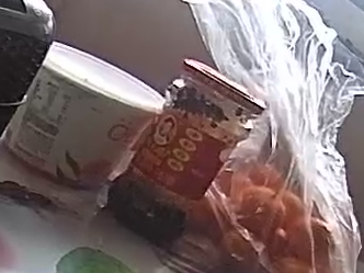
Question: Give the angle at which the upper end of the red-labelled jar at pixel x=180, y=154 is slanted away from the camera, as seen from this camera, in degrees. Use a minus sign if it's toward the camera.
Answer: -13

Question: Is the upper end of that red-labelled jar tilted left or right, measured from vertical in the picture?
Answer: right

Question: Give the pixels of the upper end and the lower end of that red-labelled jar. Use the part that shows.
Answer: x=226, y=76 and x=135, y=233

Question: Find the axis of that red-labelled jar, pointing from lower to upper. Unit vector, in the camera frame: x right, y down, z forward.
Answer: [0.48, -0.86, -0.19]

